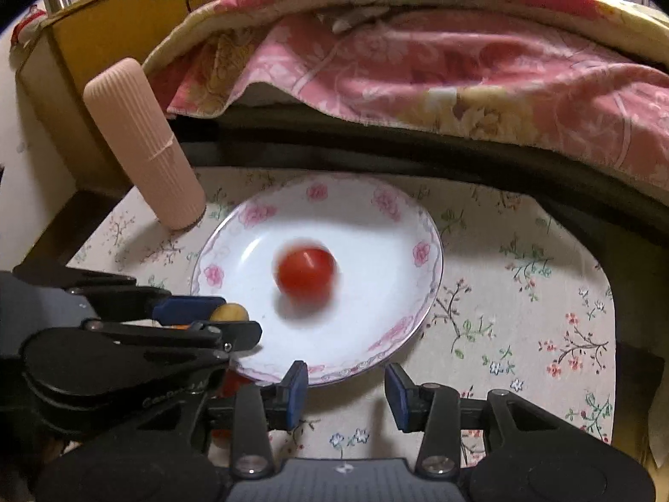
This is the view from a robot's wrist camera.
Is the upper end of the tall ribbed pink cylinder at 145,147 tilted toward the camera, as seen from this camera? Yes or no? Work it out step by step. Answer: Ends: upper 107,68; lower 190,225
Axis, lower to upper (right, down, forward): x=-0.13, y=-0.65, z=-0.75
Result: yes
